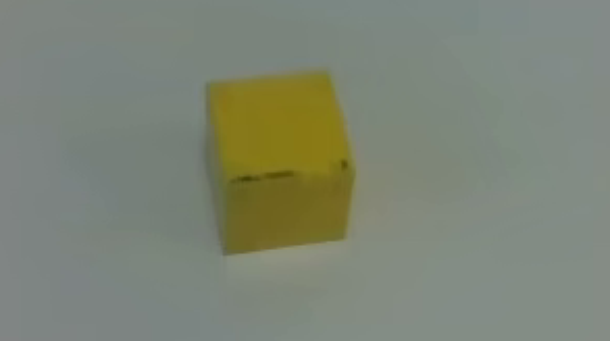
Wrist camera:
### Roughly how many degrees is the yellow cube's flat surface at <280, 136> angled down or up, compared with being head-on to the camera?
Up by 34 degrees

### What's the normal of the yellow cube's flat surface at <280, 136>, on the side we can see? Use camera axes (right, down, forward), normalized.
(0.03, -0.53, -0.85)

